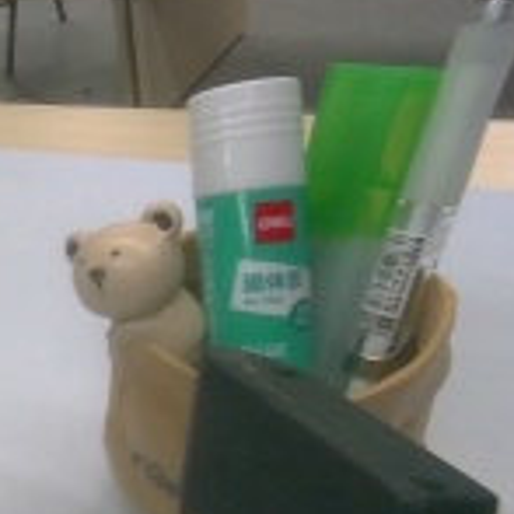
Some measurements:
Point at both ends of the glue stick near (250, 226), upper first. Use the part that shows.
(242, 80) and (258, 367)
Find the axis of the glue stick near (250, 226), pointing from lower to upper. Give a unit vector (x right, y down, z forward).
x=-0.07, y=-1.00, z=-0.03
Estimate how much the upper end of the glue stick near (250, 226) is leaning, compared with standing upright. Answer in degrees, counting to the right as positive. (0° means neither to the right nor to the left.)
-3
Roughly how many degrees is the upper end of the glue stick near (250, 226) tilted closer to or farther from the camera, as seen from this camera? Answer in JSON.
{"direction": "none", "degrees": 0}
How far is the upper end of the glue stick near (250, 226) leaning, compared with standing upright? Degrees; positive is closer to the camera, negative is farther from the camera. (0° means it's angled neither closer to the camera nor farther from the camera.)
-33
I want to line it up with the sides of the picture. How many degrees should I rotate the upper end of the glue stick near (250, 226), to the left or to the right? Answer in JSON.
{"turn": "right", "degrees": 3}
